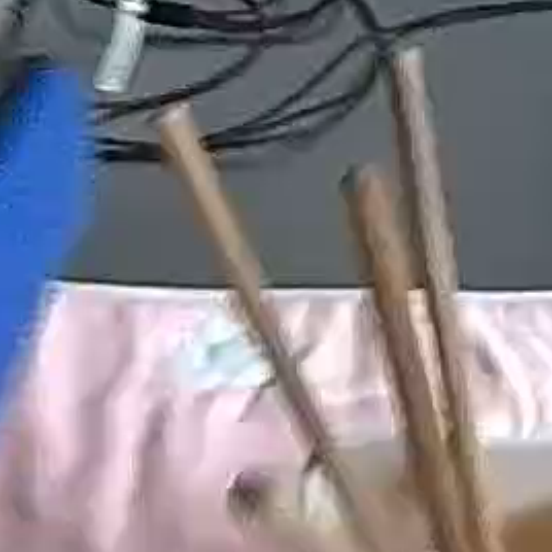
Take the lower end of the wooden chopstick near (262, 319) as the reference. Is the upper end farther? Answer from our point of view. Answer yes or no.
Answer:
No.
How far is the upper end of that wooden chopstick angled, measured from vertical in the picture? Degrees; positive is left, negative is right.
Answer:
24
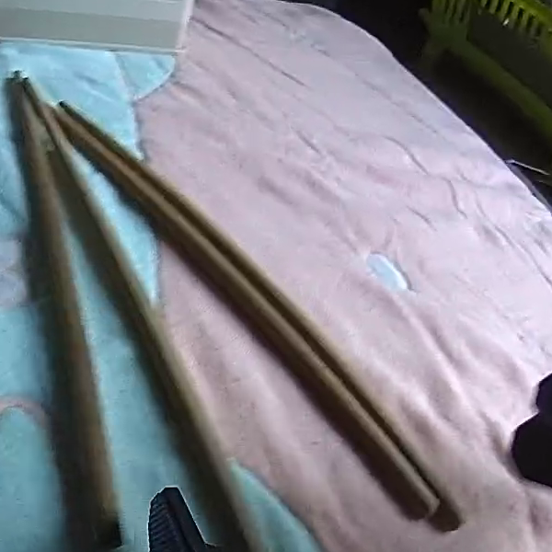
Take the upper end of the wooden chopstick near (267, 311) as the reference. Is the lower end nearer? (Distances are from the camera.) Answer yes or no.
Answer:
Yes.
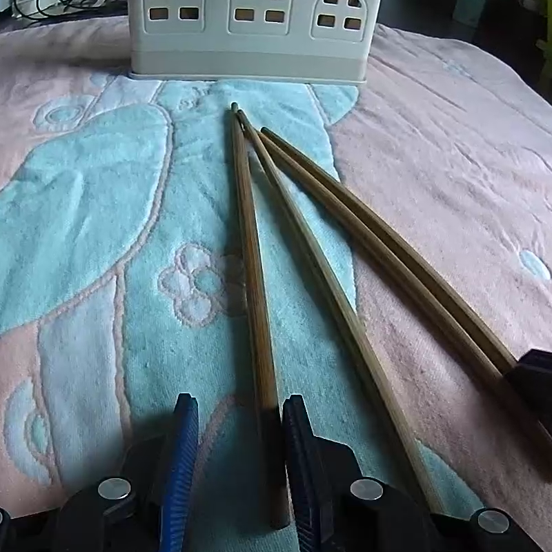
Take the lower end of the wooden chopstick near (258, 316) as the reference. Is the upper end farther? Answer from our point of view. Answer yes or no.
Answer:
Yes.
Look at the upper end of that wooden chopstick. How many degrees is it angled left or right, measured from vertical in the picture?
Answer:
Left by 6°.
